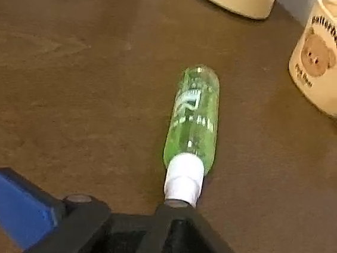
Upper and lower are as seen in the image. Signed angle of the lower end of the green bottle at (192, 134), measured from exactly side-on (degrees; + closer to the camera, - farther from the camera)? 49
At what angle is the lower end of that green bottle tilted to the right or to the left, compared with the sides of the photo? 8° to the left.
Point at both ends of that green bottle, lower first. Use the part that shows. (180, 203) and (199, 65)
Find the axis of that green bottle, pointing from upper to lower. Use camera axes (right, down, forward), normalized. (-0.13, 0.66, -0.74)
